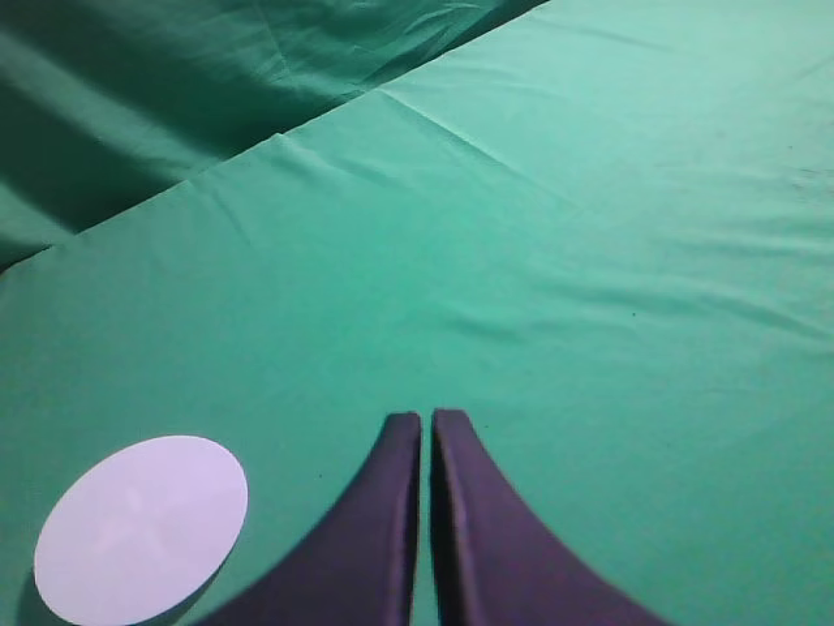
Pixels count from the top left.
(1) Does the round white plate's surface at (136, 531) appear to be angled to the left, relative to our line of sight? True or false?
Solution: True
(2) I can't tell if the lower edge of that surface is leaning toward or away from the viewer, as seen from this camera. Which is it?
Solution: Toward
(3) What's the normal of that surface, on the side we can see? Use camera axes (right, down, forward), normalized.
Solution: [-0.13, -0.72, -0.68]
